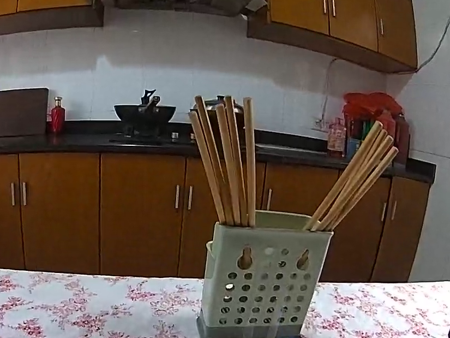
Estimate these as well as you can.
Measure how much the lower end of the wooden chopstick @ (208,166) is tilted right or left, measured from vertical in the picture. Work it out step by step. Ends: lower (223,223); upper (192,109)
Result: right by 15 degrees
